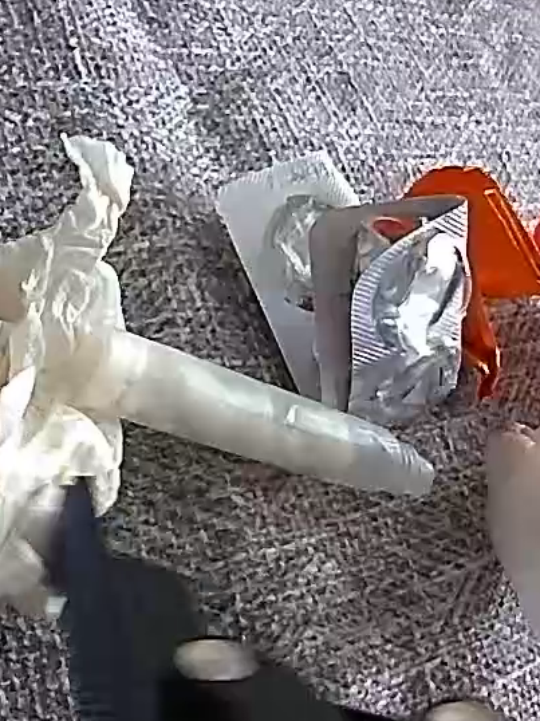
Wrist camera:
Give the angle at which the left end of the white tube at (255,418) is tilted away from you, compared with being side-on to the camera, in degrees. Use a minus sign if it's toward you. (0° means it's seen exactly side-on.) -36
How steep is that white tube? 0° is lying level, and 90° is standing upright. 13 degrees
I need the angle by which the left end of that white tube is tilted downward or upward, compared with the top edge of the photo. 20 degrees upward
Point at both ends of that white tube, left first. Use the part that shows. (76,354) and (432,481)
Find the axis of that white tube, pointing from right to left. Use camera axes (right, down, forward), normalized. (-0.78, -0.31, -0.55)
